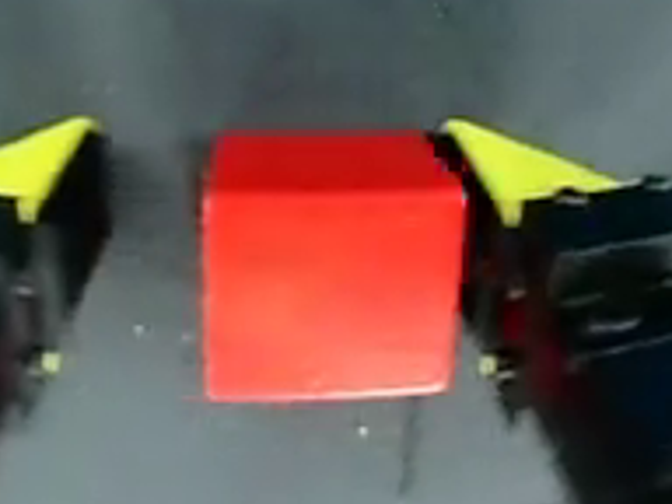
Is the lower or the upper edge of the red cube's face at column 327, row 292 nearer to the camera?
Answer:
Upper.
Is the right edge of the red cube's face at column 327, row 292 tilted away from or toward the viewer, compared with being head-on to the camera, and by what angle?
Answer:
Away by 5 deg.
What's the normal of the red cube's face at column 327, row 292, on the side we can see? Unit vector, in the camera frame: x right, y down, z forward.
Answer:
x=0.10, y=0.40, z=-0.91
